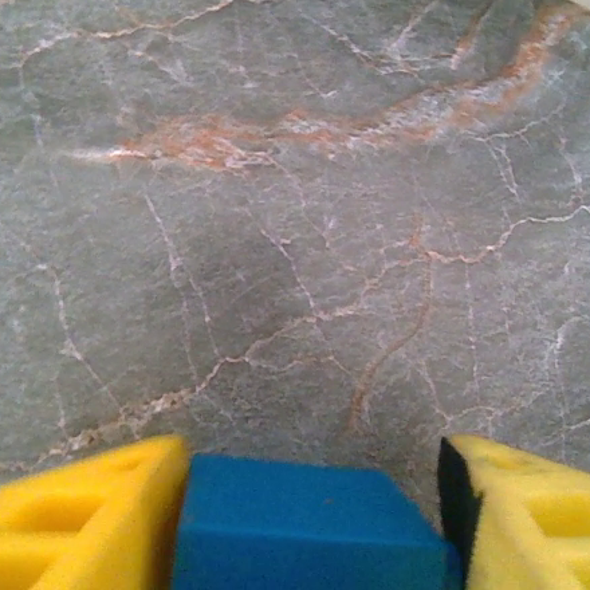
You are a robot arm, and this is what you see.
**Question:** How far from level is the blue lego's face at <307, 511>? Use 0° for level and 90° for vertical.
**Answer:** 86°

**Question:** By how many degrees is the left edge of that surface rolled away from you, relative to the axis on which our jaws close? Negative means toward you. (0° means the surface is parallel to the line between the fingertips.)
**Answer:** -9

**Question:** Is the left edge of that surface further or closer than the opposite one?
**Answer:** Closer

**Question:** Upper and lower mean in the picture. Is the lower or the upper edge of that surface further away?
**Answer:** Upper

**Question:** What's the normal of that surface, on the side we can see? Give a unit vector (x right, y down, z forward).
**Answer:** [0.15, -0.99, -0.06]

